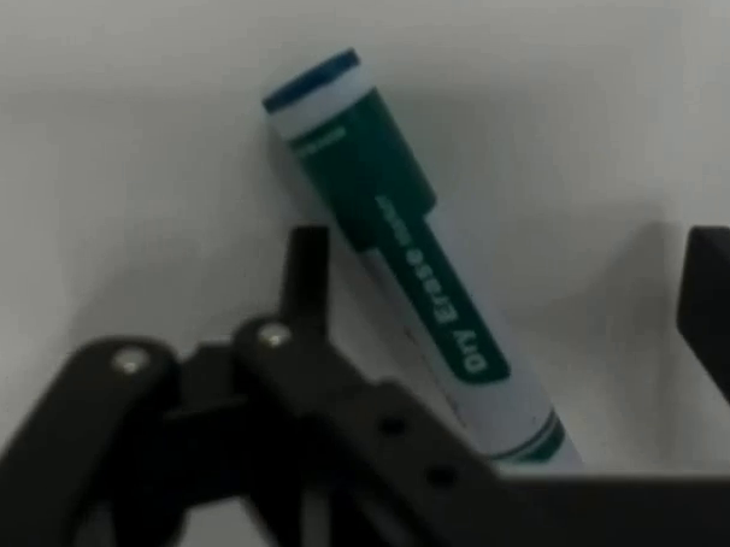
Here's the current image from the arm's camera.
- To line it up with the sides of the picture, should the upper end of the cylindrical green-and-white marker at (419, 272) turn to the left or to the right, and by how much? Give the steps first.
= Ends: upper (304, 72); lower (542, 487)
Result: turn it 30° right
